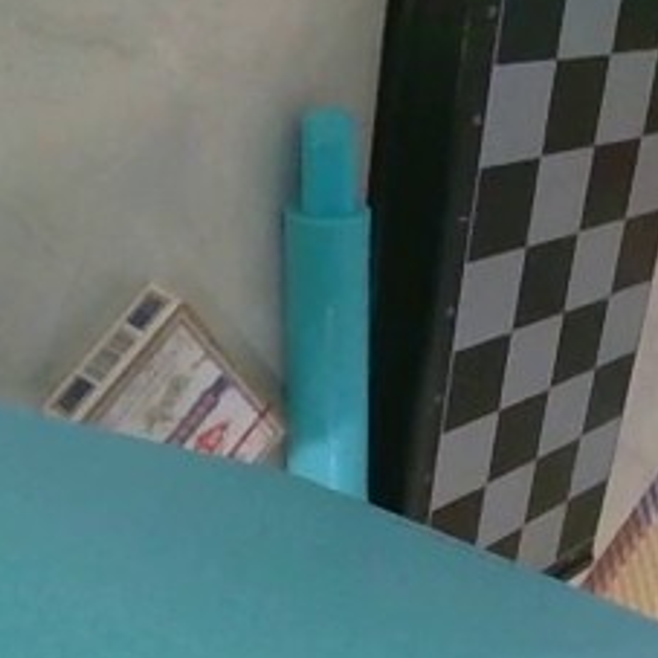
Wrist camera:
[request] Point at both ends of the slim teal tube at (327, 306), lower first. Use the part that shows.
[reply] (329, 497) and (325, 111)
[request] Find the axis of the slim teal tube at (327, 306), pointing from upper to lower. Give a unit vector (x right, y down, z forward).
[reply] [0.01, 0.93, 0.37]
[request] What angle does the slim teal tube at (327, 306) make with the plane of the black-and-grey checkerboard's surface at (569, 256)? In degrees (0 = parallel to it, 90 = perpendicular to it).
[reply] 5 degrees
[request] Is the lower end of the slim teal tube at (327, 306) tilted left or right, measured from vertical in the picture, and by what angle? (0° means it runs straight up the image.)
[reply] 1 degree right
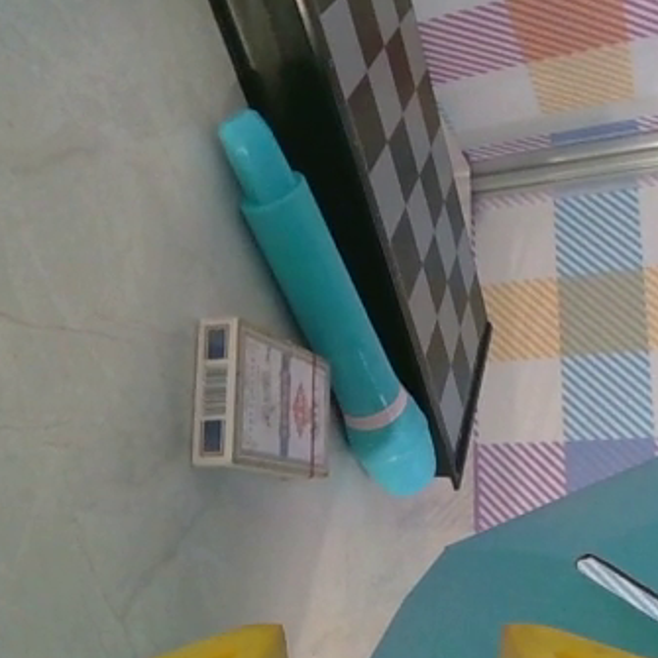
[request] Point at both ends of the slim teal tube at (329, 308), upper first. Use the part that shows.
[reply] (235, 114) and (417, 491)
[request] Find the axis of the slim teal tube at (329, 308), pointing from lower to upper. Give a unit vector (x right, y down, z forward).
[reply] [-0.38, -0.77, -0.51]
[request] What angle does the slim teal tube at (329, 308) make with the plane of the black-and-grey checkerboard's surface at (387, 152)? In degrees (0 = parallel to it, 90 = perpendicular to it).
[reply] 4 degrees
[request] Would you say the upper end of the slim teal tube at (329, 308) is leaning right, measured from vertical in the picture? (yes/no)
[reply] no
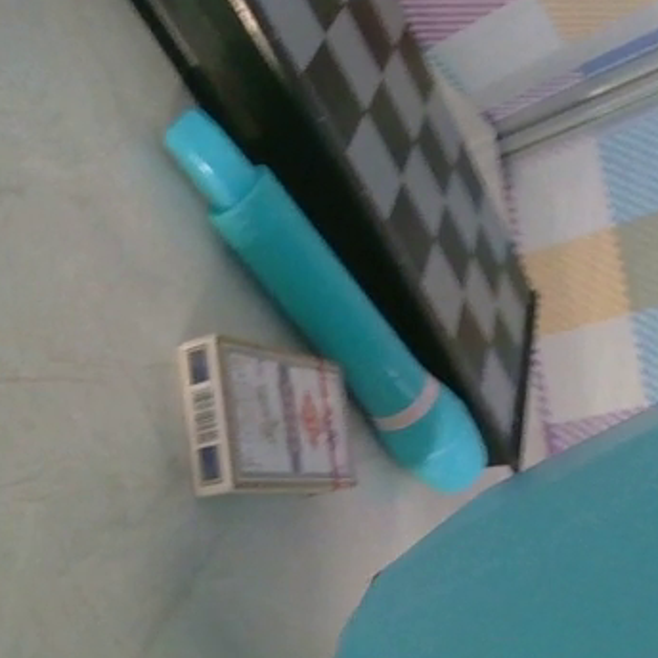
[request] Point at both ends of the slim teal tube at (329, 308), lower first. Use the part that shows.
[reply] (469, 485) and (179, 119)
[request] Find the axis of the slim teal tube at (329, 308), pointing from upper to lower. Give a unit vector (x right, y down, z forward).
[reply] [0.56, 0.69, 0.45]
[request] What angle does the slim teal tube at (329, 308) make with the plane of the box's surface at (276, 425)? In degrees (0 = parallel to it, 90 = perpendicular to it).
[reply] 3 degrees
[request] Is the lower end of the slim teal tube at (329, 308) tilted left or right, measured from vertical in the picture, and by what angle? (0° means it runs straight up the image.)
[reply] 38 degrees right
